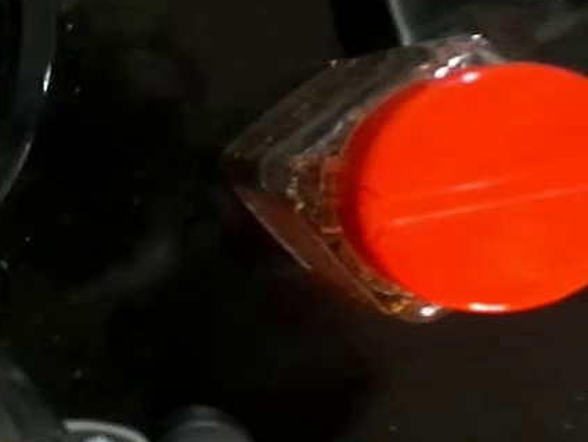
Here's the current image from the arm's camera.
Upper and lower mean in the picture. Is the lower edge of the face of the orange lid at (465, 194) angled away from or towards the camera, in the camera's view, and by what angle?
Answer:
5° away from the camera
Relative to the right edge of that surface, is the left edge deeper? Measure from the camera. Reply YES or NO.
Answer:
NO
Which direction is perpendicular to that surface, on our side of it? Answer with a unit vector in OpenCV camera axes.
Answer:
(0.18, 0.09, -0.98)
